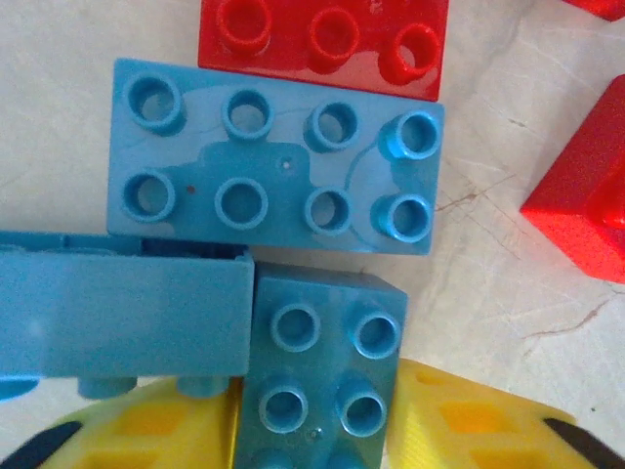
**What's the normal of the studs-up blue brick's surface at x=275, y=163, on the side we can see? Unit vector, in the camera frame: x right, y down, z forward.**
(0.18, 0.11, -0.98)

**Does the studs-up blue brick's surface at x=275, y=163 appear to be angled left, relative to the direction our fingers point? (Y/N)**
N

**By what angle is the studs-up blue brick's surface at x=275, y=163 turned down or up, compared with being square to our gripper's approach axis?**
Up by 19 degrees

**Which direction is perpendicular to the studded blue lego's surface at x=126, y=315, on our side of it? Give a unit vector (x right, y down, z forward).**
(0.19, 0.04, -0.98)

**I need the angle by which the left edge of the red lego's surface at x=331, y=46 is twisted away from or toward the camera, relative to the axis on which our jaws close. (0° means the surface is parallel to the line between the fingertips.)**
Toward the camera by 10 degrees

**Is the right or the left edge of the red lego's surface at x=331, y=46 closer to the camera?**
The left edge

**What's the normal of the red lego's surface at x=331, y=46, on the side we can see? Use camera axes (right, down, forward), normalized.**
(0.18, 0.10, -0.98)

